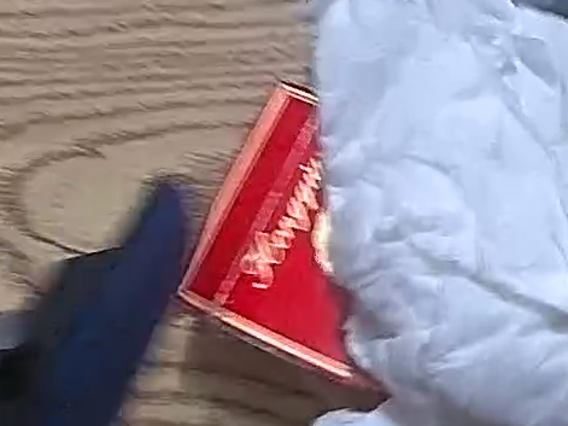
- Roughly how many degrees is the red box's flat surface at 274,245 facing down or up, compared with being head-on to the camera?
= Up by 15 degrees.
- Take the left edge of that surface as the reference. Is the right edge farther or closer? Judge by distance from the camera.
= Closer.
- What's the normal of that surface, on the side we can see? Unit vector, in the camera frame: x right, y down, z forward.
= (-0.22, -0.29, -0.93)
